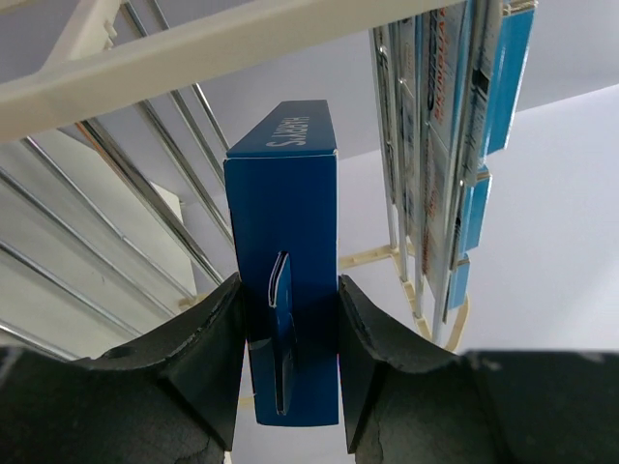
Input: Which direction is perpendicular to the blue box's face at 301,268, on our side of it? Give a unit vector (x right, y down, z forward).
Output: [-0.01, 0.37, -0.93]
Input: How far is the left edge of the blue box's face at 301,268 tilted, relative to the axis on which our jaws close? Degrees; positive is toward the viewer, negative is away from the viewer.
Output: 0
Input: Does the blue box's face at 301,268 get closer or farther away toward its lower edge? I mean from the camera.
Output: farther away
